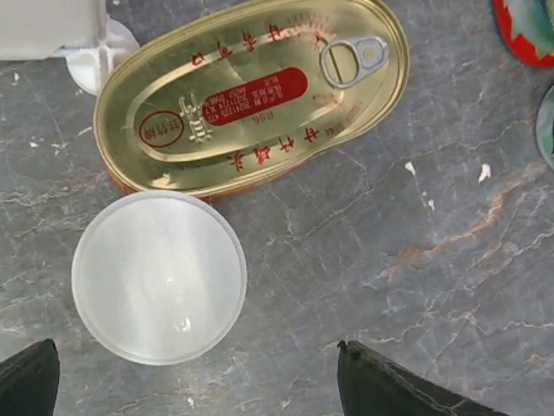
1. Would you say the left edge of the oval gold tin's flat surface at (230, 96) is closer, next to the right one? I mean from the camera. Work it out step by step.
Normal (right, down, forward): [0.31, -0.11, -0.95]
Result: yes
